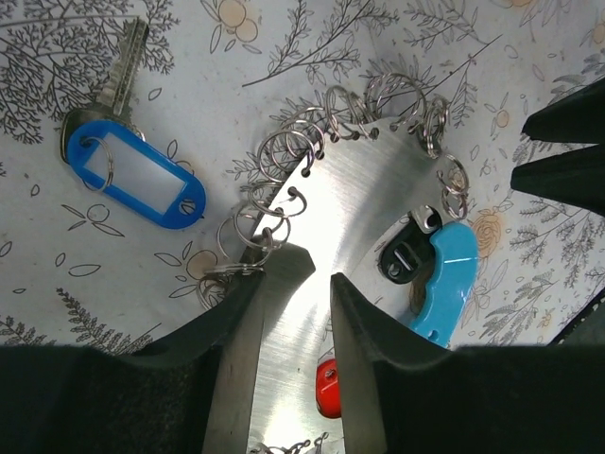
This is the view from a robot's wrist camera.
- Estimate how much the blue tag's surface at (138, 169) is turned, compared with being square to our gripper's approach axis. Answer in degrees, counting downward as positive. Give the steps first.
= Normal (right, down, forward): [0.43, 0.24, -0.87]
Fingers: [0.00, -0.76, 0.65]
Result: -34
